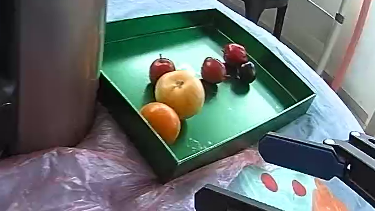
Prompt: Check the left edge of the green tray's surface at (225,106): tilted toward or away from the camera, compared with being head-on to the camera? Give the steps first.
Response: Normal (right, down, forward): (0.33, -0.74, -0.59)
Result: toward

